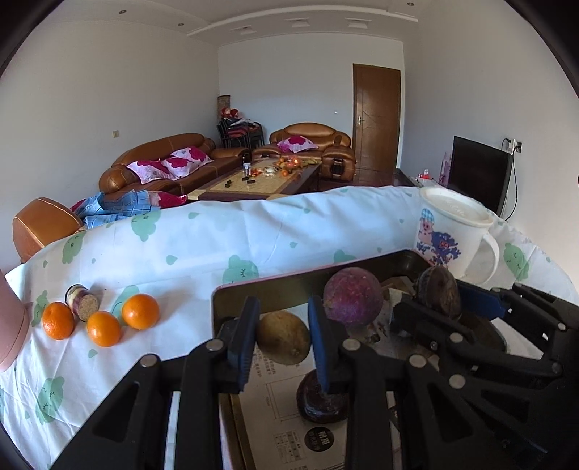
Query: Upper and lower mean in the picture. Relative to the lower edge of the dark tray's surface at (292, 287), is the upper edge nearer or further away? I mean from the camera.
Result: Nearer
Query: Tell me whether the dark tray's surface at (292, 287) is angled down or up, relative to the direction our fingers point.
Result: Down
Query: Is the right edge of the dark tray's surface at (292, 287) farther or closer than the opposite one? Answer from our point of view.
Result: Farther
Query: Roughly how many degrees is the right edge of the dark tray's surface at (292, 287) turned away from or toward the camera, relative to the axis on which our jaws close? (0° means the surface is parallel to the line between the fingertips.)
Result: 15 deg away from the camera
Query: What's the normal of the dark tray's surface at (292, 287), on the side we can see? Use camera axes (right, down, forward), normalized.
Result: [0.29, 0.56, -0.77]
